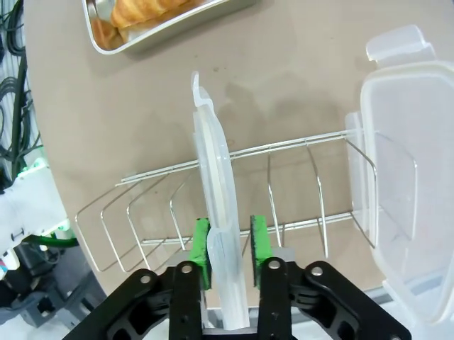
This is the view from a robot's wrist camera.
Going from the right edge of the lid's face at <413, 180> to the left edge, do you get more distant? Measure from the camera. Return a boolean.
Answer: true
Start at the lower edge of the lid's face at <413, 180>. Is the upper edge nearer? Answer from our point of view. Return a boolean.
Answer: true
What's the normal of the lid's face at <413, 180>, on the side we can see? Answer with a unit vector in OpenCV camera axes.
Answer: [-0.97, 0.20, 0.11]
